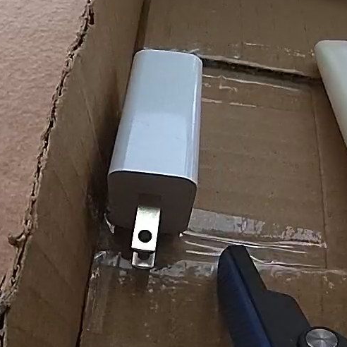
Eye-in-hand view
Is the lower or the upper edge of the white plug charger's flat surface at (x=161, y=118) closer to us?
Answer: the lower edge
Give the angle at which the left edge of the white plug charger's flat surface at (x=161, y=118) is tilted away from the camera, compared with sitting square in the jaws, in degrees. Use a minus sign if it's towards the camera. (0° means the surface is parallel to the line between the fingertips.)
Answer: -1
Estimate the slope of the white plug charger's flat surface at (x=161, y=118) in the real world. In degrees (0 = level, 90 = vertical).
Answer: 2°
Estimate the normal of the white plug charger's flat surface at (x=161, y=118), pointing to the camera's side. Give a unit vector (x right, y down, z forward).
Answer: x=0.12, y=-0.53, z=-0.84
